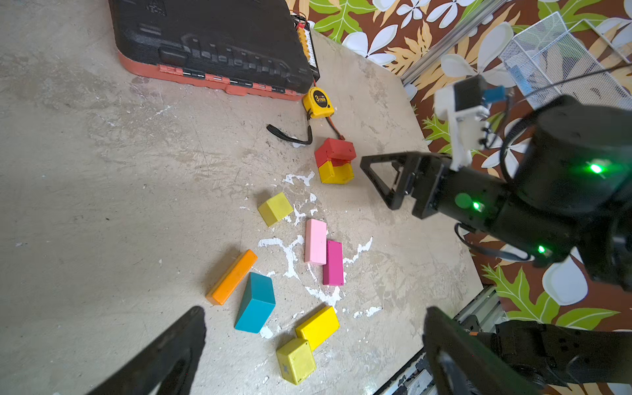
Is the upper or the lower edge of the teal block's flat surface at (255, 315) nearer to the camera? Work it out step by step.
Normal (right, down, forward): [0.28, 0.34, -0.90]
Result: The upper edge
